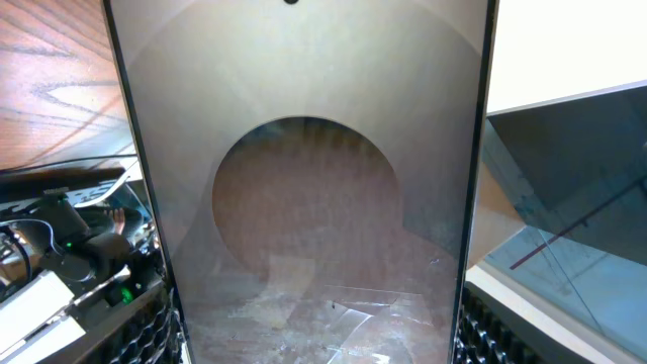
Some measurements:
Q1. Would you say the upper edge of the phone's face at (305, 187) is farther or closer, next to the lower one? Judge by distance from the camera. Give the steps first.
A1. Normal (right, down, forward): x=-0.04, y=0.29, z=-0.96
Result: Closer

